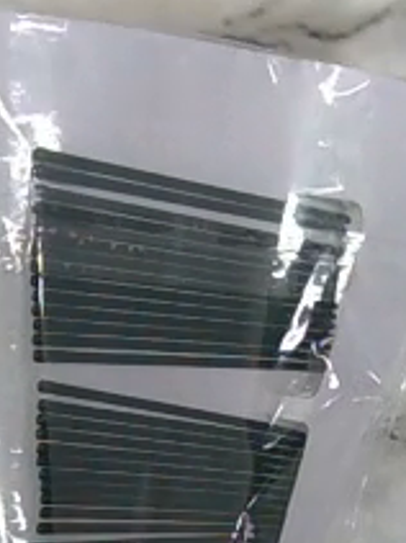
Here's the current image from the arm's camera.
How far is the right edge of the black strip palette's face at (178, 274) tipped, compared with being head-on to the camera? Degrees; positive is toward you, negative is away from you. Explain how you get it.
Normal (right, down, forward): x=0.14, y=0.03, z=-0.99
Result: -7
